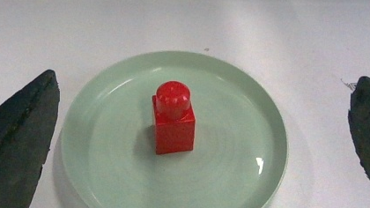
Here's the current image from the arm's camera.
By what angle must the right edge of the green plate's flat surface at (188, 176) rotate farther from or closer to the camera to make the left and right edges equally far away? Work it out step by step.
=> Normal (right, down, forward): [0.04, -0.67, -0.74]
Result: turn it 3° closer to the camera
